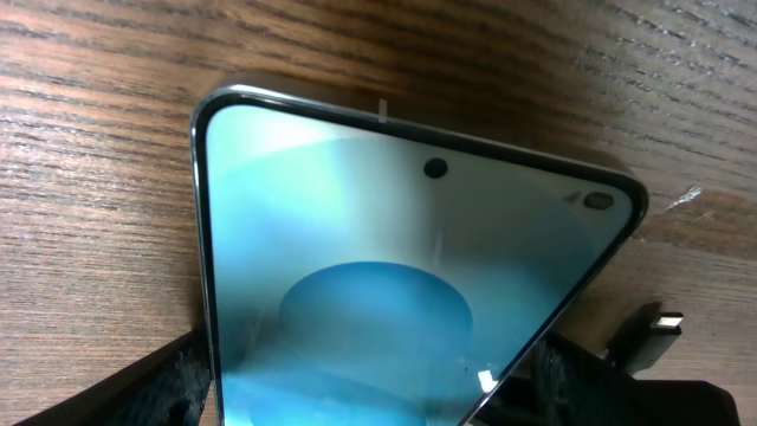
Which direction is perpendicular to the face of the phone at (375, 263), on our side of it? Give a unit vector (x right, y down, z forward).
(0.08, 0.60, -0.79)
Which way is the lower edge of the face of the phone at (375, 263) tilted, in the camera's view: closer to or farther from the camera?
farther
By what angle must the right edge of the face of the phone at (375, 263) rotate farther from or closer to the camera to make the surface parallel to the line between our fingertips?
turn it 5 degrees closer to the camera
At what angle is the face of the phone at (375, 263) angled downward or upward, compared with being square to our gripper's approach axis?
11 degrees down
